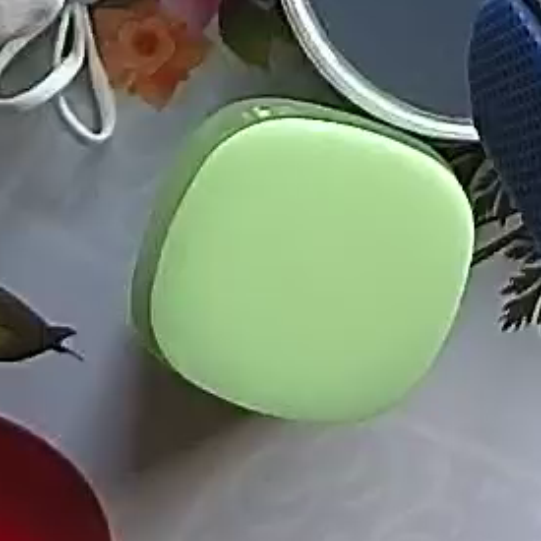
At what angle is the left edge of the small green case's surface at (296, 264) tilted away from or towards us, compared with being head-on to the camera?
5 degrees towards.

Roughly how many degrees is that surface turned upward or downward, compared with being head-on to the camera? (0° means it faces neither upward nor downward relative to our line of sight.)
6 degrees down.

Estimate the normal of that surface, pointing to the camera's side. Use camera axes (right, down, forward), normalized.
(0.06, 0.10, -0.99)

